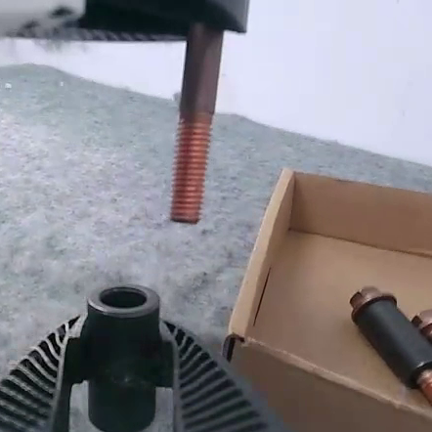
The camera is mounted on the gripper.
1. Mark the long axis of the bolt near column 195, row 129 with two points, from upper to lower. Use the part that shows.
column 208, row 24 and column 183, row 222
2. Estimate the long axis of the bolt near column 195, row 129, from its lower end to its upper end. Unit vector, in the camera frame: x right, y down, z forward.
x=0.14, y=-0.97, z=-0.21
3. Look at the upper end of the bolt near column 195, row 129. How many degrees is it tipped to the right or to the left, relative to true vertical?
2° right
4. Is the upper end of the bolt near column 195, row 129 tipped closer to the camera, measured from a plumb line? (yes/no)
no
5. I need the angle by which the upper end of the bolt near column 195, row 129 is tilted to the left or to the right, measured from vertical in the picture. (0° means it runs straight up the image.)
7° right
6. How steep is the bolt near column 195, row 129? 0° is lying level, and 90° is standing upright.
74°
